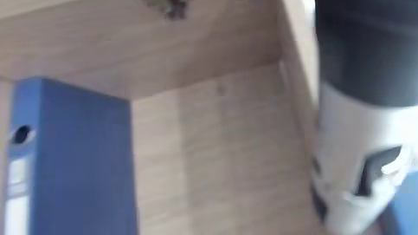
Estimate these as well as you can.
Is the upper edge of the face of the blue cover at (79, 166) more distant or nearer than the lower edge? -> More distant.
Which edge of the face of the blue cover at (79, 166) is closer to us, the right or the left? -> Left.
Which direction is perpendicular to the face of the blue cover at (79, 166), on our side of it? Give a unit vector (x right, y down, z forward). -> [0.93, -0.19, -0.30]
